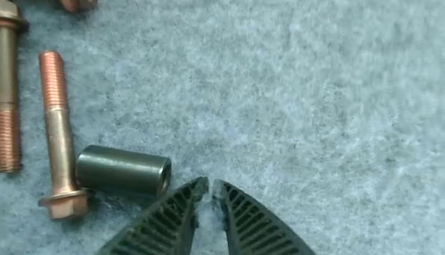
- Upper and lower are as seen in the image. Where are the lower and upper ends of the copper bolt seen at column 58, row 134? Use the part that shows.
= column 68, row 217 and column 49, row 51
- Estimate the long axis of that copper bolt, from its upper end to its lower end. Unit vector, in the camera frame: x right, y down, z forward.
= (0.23, 0.95, -0.23)
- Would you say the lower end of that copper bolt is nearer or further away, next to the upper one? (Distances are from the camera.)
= Nearer
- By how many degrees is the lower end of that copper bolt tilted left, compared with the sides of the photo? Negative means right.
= -7
